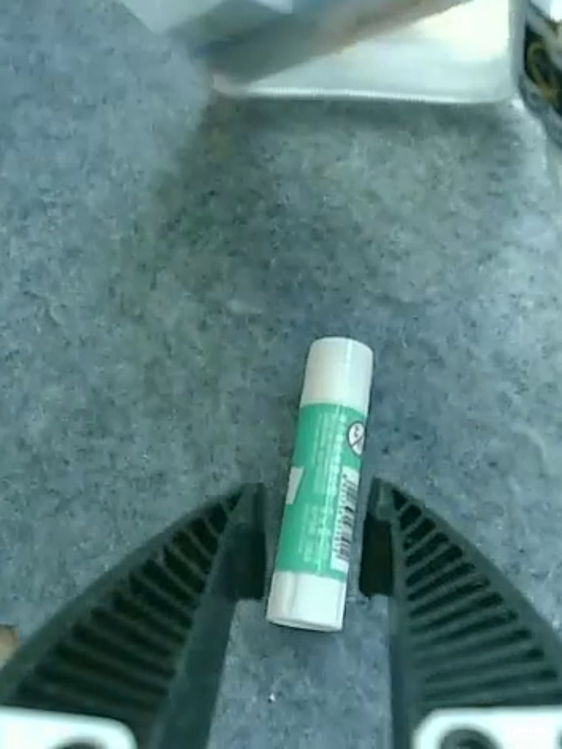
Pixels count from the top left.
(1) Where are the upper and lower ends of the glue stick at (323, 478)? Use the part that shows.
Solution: (340, 337) and (306, 629)
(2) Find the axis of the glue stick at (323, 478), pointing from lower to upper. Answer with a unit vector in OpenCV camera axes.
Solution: x=0.14, y=-0.90, z=0.42
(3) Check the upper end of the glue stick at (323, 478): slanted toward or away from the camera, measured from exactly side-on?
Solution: away from the camera
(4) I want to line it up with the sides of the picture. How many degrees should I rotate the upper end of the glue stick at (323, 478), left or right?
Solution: turn it 6 deg left
